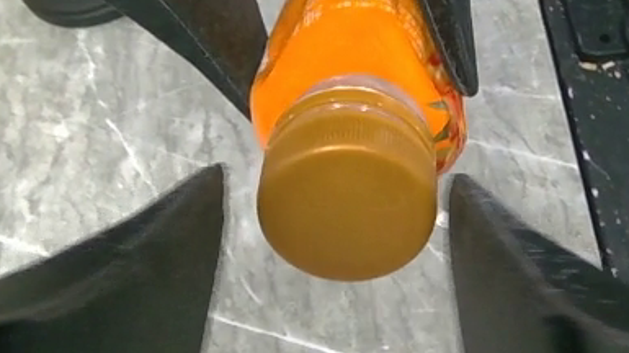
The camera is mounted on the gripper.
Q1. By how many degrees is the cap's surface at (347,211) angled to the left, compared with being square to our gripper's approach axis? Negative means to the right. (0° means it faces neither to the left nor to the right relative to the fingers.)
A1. 1

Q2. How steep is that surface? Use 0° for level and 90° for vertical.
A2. 59 degrees

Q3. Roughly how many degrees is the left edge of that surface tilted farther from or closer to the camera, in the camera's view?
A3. farther from the camera by 4 degrees

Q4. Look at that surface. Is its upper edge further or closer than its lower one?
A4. closer

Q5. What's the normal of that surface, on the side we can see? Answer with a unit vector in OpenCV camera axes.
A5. (-0.09, 0.58, -0.81)

